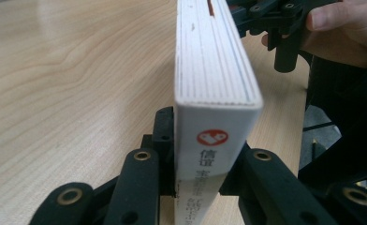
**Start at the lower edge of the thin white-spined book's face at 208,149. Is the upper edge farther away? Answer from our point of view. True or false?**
false

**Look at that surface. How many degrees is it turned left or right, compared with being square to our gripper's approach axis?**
left by 3°

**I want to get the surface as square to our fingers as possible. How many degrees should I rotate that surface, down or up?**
turn it up by 28°

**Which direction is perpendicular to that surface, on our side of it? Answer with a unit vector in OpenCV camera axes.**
[0.01, 0.71, -0.71]

